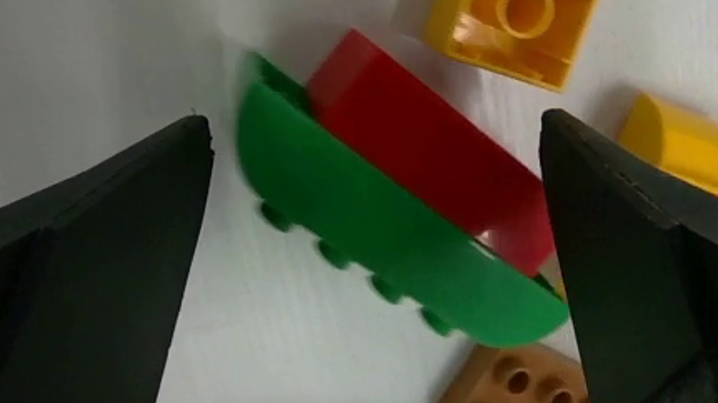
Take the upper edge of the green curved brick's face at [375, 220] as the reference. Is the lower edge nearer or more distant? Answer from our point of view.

more distant

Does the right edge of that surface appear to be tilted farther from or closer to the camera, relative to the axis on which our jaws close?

farther

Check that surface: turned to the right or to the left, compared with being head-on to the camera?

right

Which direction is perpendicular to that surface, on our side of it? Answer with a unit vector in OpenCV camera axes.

[0.16, 0.42, -0.89]

